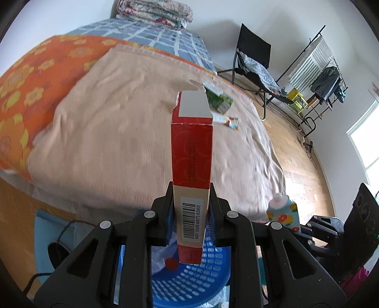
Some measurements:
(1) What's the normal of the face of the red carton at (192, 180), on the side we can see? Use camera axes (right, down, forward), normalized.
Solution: (-0.14, 0.36, -0.92)
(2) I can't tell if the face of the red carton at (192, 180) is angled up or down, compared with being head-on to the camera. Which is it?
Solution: down
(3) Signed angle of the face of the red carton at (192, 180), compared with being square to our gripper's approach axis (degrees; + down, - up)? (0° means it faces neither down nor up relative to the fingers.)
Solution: 4
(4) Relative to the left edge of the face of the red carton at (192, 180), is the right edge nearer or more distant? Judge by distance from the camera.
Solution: nearer
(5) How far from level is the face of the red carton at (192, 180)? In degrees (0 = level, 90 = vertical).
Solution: 62°
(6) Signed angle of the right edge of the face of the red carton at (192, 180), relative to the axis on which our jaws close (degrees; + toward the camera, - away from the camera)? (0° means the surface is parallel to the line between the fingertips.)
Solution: 8
